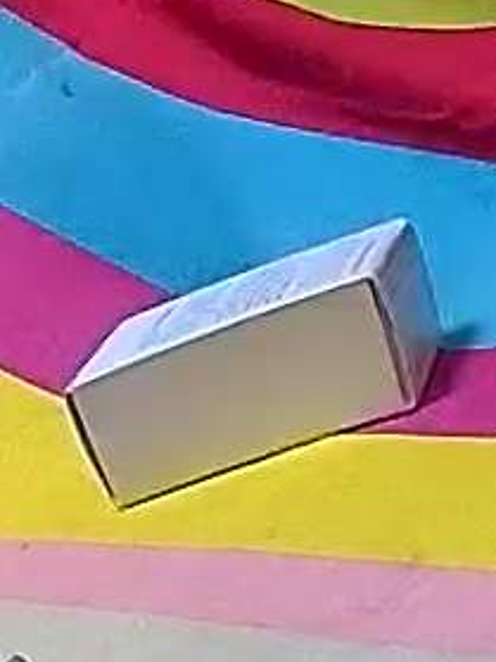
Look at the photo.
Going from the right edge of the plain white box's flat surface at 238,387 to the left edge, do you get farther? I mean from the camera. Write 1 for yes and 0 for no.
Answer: 1
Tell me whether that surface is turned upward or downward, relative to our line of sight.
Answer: Downward.
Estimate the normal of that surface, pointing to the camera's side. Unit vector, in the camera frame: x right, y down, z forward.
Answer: (-0.30, 0.30, -0.91)
